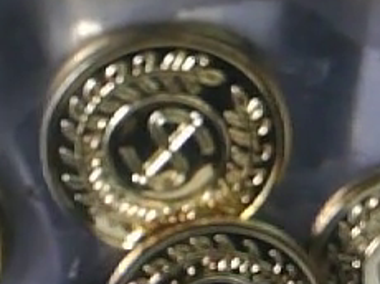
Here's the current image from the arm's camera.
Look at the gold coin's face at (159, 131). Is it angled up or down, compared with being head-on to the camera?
down
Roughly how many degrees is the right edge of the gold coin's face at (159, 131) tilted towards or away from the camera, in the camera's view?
away by 2 deg
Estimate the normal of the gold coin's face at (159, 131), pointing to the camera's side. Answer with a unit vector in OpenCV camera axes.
x=0.06, y=0.34, z=-0.94
